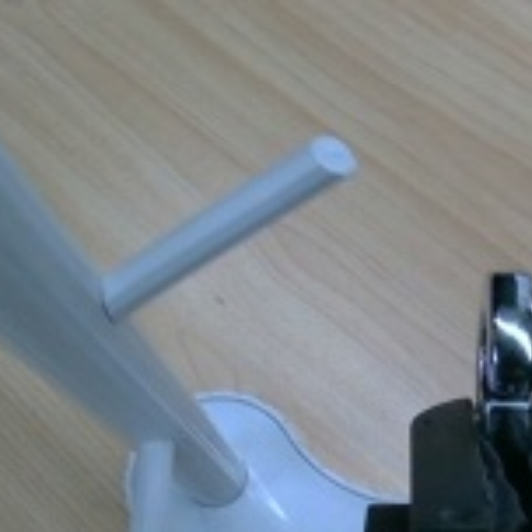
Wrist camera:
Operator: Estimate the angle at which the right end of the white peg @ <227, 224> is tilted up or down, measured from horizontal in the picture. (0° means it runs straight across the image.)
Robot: Up by 33°.
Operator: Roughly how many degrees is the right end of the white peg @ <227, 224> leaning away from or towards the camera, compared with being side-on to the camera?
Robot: Towards the camera by 31°.
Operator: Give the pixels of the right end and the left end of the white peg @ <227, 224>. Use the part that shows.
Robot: <348, 147> and <103, 303>
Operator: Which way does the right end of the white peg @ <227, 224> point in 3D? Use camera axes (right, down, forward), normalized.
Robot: [0.74, -0.45, -0.49]
